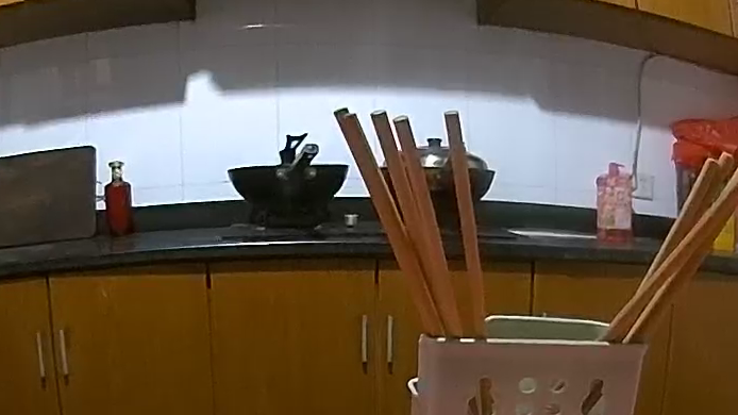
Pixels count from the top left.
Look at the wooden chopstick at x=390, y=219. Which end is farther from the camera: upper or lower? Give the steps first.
Ends: upper x=342, y=108; lower x=435, y=333
Axis, lower to upper (right, down, forward): [-0.37, -0.92, -0.12]
Result: The lower end
